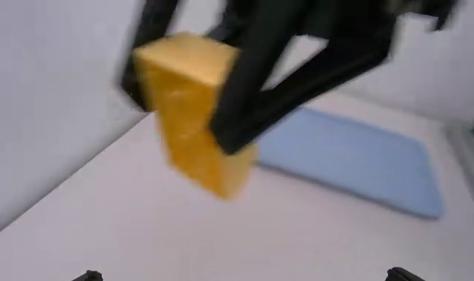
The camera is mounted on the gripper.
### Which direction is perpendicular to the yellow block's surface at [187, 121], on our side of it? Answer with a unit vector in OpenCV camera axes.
[-0.55, 0.49, -0.68]

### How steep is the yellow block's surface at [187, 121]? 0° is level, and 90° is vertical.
84 deg

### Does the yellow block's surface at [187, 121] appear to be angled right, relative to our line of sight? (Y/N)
N

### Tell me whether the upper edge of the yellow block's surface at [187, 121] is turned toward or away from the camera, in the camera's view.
Toward

